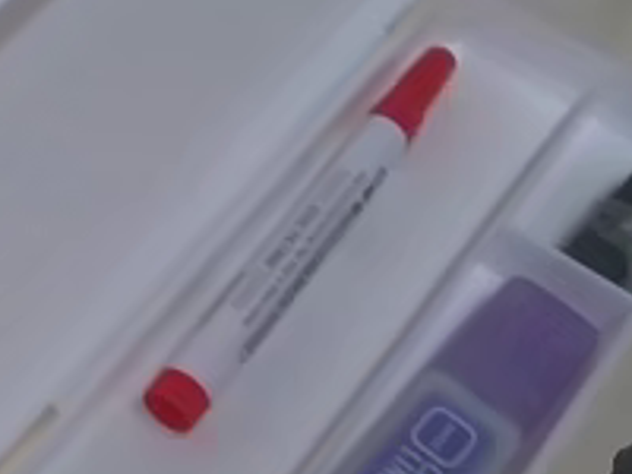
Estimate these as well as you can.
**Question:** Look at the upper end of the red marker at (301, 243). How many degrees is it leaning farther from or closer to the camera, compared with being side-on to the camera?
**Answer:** farther from the camera by 34°

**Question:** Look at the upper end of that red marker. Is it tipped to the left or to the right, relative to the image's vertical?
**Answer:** to the right

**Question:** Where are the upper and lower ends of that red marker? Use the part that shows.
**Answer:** (452, 53) and (160, 422)

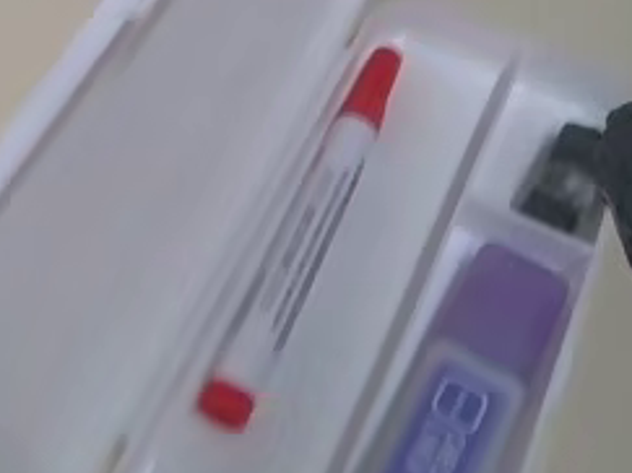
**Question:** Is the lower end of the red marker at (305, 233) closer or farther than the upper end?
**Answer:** closer

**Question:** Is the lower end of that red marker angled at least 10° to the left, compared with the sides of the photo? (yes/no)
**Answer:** yes

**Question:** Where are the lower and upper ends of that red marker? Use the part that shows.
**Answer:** (218, 425) and (388, 48)

